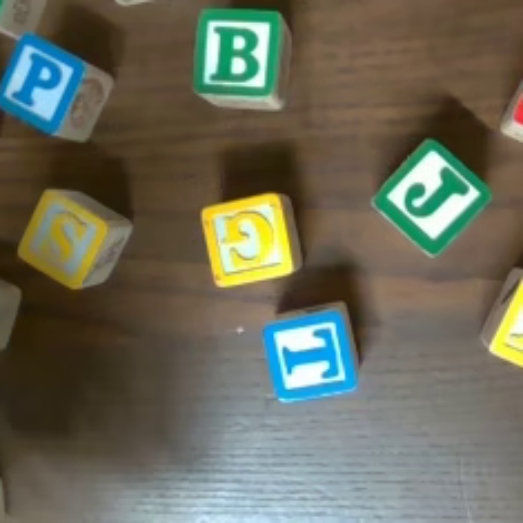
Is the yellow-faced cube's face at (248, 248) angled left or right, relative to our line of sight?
left
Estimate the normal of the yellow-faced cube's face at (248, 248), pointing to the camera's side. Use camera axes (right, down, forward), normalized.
[-0.15, 0.05, -0.99]
